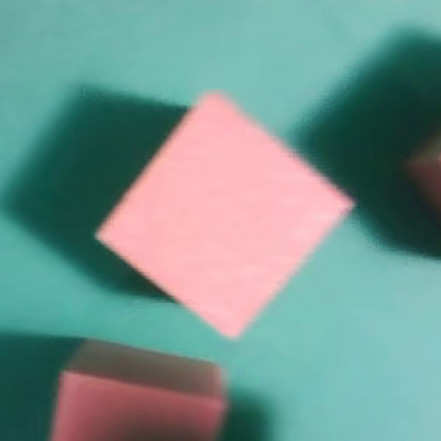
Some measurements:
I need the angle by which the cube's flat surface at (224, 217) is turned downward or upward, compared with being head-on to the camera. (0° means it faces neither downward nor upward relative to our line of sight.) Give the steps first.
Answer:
Normal (right, down, forward): [0.02, 0.08, -1.00]
Result: Down by 5 deg.
